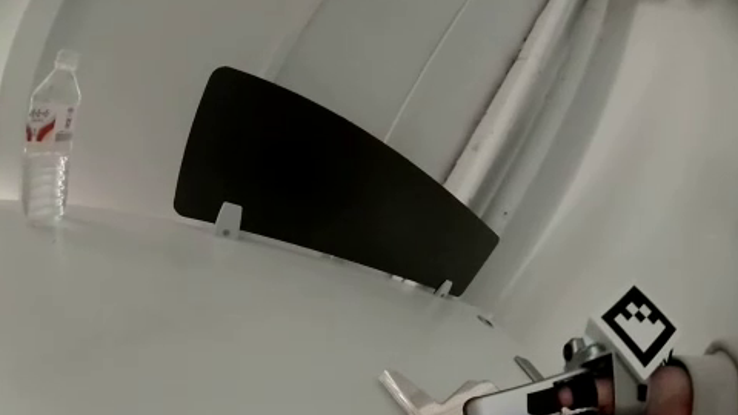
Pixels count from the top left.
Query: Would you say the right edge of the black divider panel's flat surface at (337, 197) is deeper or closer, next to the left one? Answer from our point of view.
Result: Deeper.
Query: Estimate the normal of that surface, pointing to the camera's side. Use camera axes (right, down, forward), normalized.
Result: [0.43, 0.24, -0.87]
